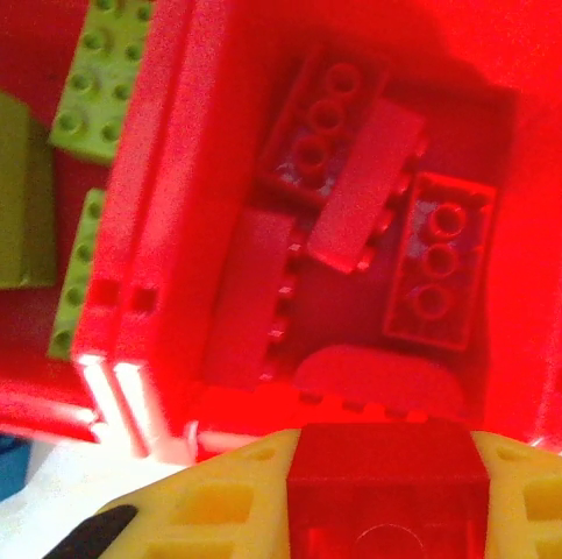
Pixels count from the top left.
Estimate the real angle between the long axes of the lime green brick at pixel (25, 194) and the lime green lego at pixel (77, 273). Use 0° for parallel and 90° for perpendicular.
14 degrees

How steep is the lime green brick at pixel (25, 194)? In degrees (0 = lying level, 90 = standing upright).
12 degrees

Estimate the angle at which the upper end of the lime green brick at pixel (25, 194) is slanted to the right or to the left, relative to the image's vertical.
To the left by 3 degrees

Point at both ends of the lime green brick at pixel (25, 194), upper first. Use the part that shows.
(20, 96) and (29, 287)

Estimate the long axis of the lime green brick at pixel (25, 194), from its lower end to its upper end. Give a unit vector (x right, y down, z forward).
x=0.04, y=-0.99, z=-0.15

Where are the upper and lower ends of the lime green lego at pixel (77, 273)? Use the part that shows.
(97, 190) and (57, 359)

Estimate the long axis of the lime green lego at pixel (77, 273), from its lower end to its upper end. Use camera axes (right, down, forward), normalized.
x=0.21, y=-0.98, z=0.02

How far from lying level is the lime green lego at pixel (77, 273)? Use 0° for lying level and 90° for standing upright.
1 degree

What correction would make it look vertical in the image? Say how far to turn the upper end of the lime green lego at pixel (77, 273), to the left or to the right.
Turn it to the left by 14 degrees

